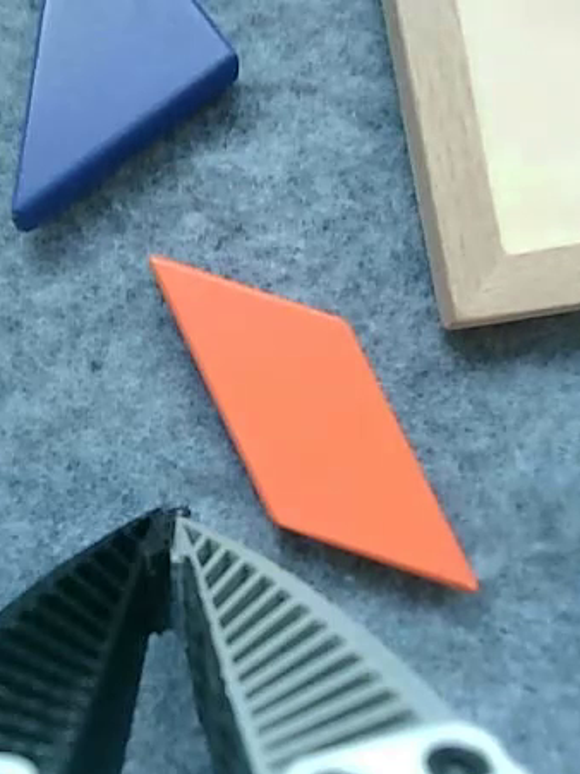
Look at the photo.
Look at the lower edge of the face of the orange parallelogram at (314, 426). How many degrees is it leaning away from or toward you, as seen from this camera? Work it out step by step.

Normal (right, down, forward): (0.06, -0.08, -0.99)
Result: 2 degrees toward me

